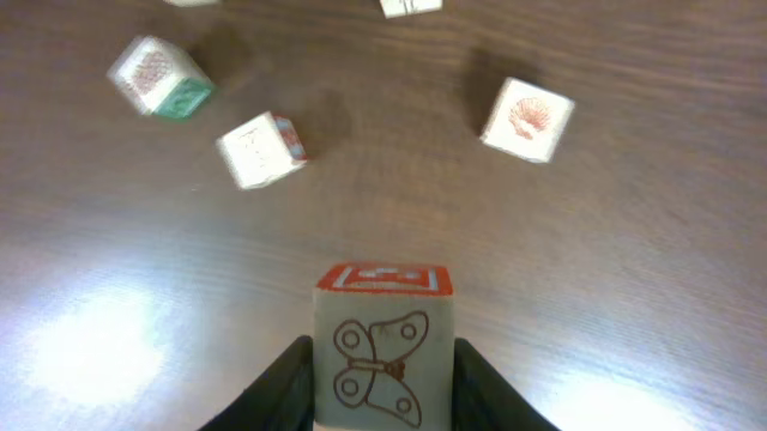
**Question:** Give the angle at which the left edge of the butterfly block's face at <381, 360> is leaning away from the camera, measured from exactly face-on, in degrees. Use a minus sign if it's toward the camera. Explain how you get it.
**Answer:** Normal (right, down, forward): [-0.11, 0.00, -0.99]
Result: 7

